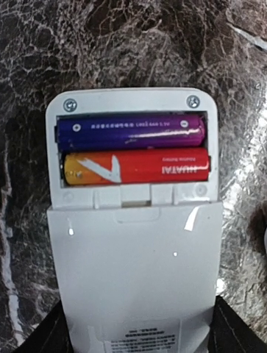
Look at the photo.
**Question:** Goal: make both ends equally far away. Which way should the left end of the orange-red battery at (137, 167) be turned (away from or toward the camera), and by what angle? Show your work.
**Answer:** Ends: left (63, 171); right (210, 164)
Axis, right to left (right, down, forward): x=-1.00, y=0.05, z=-0.03
Result: turn it 3° away from the camera

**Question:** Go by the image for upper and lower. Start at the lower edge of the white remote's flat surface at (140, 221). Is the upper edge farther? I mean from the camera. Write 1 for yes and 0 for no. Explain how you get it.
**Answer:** Normal (right, down, forward): x=0.05, y=0.09, z=-0.99
Result: 0

